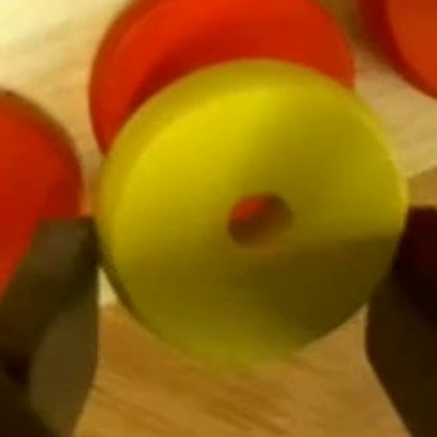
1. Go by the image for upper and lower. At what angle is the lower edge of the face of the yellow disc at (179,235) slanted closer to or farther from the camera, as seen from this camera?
Farther from the camera by 23 degrees
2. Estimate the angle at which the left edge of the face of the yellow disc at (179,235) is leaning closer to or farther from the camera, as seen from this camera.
Closer to the camera by 11 degrees
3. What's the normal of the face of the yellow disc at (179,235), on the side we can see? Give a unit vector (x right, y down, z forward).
(0.21, 0.37, -0.91)
